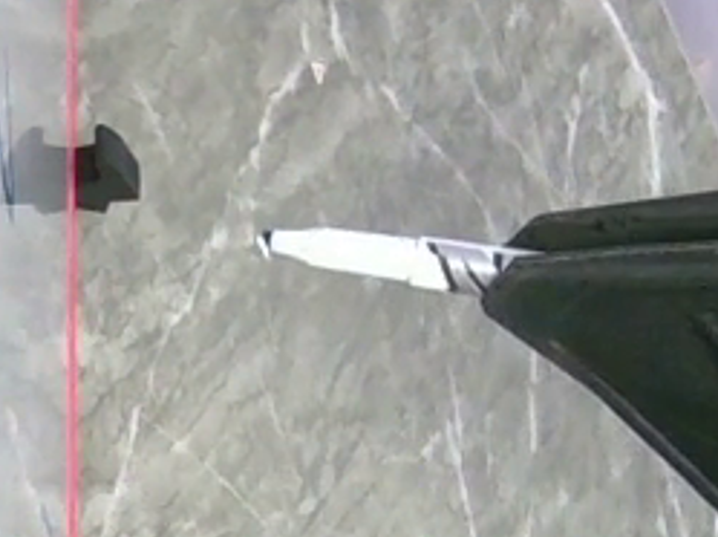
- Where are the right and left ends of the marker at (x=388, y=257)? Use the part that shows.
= (x=523, y=276) and (x=260, y=239)
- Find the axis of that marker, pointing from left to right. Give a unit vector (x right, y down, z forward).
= x=0.97, y=0.17, z=-0.18
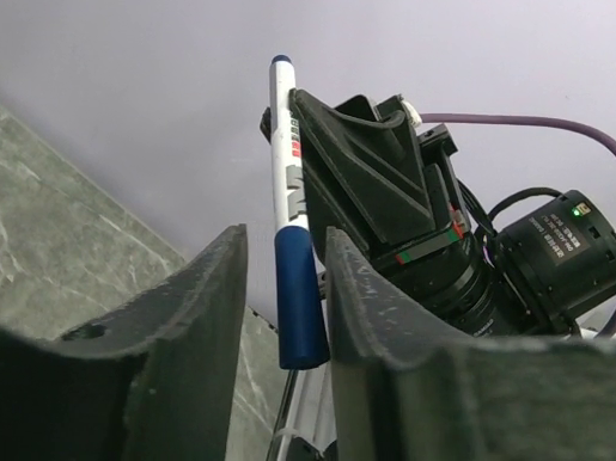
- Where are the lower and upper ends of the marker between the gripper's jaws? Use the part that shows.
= (x=306, y=369) and (x=275, y=55)
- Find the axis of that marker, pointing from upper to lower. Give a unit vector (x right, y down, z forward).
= x=0.10, y=0.79, z=-0.61
